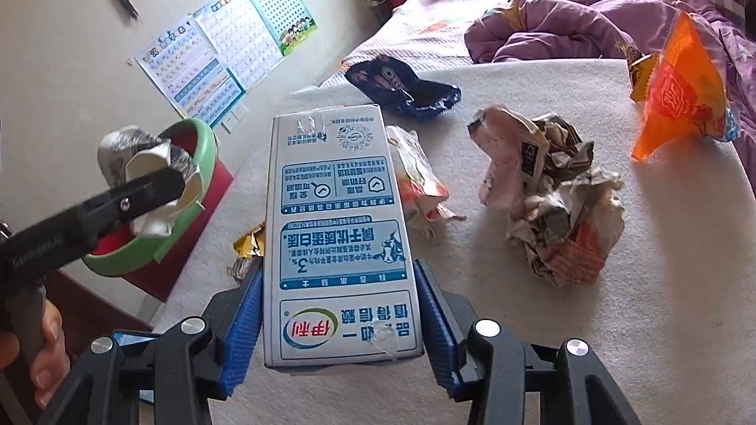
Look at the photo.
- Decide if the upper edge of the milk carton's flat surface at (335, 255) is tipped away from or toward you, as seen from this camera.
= Away from me
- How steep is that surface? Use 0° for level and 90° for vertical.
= 23°
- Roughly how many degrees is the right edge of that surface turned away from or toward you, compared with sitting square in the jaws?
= Toward me by 4°
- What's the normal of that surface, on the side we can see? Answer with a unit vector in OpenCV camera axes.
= [0.04, -0.46, -0.89]
